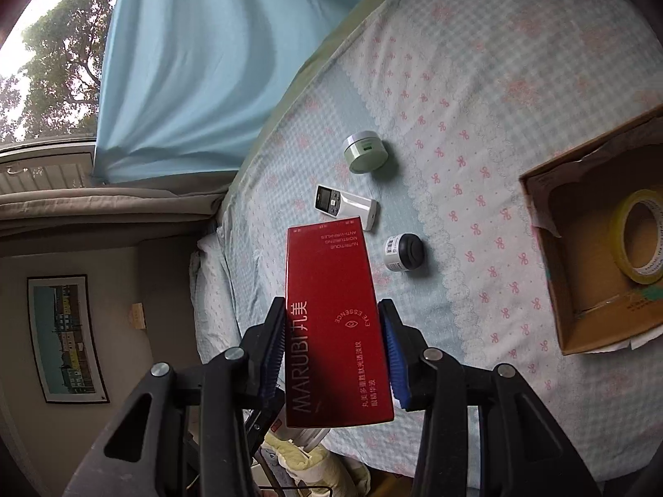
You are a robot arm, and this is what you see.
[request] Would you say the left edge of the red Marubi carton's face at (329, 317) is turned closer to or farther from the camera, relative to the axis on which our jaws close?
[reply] Farther from the camera
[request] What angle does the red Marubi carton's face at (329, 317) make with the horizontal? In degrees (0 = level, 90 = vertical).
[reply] 55°
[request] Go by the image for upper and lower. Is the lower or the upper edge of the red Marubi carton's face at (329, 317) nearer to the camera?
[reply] The lower edge
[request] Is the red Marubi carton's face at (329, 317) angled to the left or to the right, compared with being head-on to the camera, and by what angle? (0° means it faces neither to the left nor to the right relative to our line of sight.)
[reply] 9° to the left
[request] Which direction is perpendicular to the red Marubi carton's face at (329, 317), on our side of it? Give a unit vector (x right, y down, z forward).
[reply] [-0.15, -0.58, -0.80]
